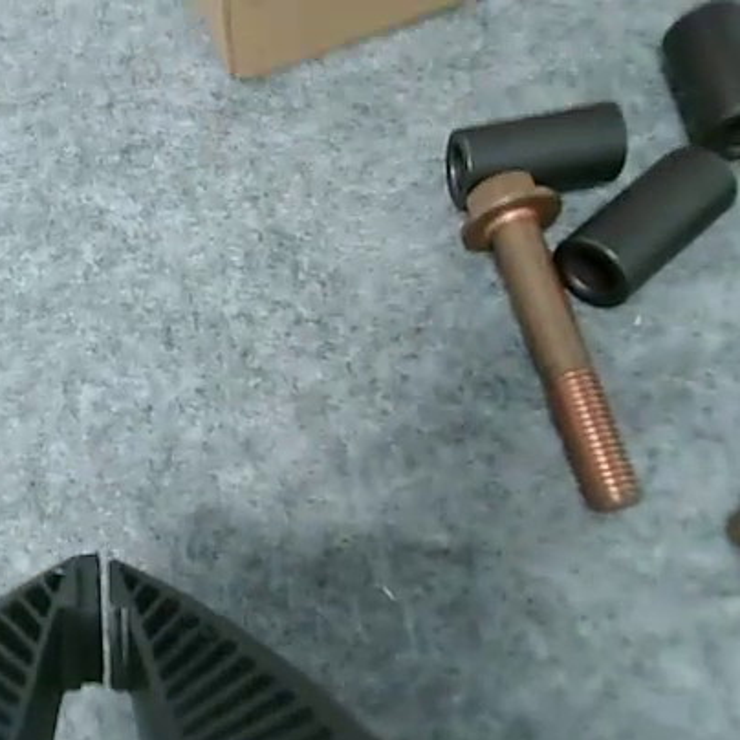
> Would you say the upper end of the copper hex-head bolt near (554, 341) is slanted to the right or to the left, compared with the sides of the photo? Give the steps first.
Ends: upper (495, 175); lower (614, 510)
Result: left
